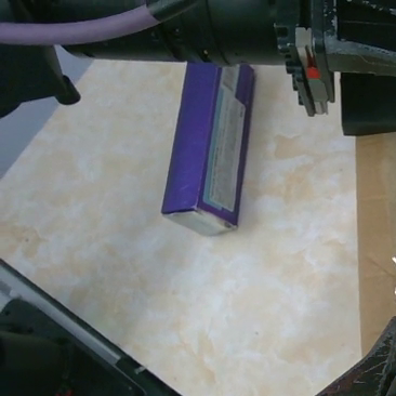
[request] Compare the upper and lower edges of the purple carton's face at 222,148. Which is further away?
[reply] The upper edge.
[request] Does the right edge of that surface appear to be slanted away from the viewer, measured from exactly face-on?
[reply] Yes.
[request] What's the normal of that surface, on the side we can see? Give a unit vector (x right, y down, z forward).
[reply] x=0.72, y=-0.19, z=-0.67
